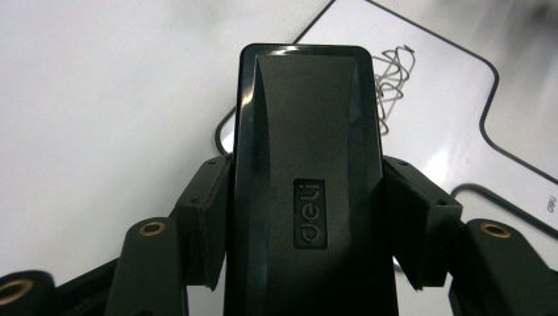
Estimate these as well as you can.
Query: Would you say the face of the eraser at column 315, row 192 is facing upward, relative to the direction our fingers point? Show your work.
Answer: Normal (right, down, forward): x=0.03, y=-0.30, z=-0.95
Fingers: x=0.00, y=-0.30, z=0.95
Result: yes
